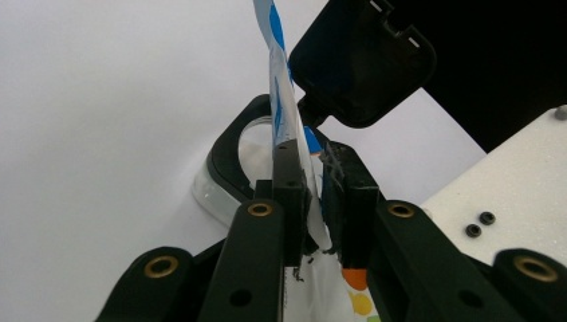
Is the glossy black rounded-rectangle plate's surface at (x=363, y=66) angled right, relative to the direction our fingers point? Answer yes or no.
No
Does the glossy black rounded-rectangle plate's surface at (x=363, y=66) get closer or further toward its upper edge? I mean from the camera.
Closer
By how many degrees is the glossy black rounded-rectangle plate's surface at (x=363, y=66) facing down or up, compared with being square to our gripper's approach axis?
Down by 20 degrees
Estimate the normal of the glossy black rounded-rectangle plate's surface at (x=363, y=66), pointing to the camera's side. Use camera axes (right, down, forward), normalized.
(-0.36, 0.57, -0.74)
